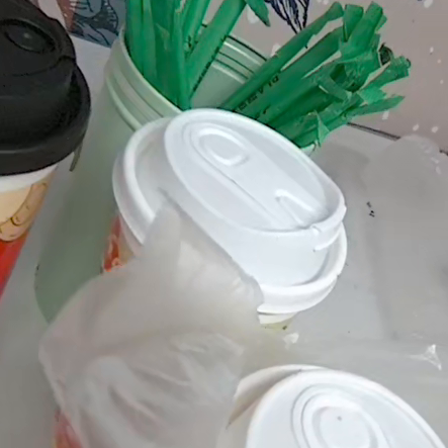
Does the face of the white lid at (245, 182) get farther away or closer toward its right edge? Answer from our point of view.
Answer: Farther away
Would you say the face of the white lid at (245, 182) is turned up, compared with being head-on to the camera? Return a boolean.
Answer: True
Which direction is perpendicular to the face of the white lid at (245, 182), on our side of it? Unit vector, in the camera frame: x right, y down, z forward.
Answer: x=0.41, y=-0.71, z=-0.58
